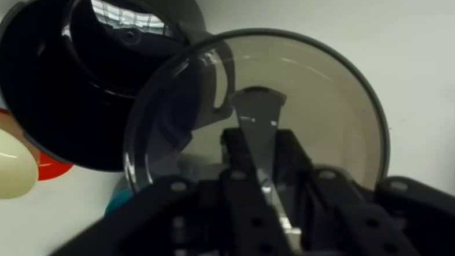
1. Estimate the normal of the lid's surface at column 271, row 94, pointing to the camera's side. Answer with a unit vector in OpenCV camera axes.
x=0.06, y=0.18, z=-0.98
